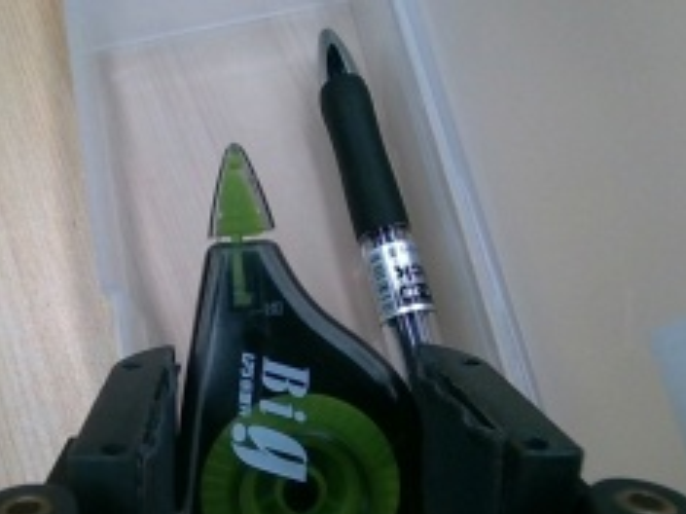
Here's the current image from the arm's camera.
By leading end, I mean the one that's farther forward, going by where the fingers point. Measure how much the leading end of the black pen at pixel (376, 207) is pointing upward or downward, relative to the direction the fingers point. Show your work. Ends: upper (323, 31); lower (426, 371)
Axis, lower to upper (right, down, forward): [-0.27, -0.91, 0.31]
Fingers: [-0.16, -0.17, 0.97]
Result: 59° up
